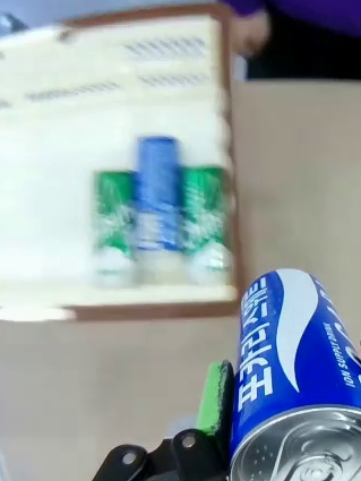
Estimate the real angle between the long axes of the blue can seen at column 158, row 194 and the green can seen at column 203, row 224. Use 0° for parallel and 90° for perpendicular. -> 4°
